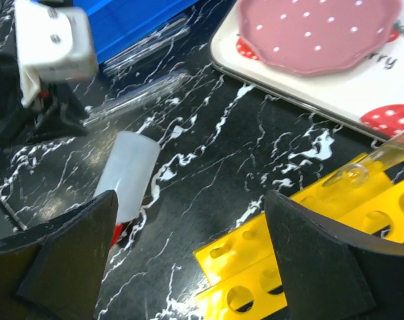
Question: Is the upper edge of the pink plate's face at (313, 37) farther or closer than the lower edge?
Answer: Farther

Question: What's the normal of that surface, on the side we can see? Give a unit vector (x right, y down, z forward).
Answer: x=-0.19, y=-0.25, z=-0.95

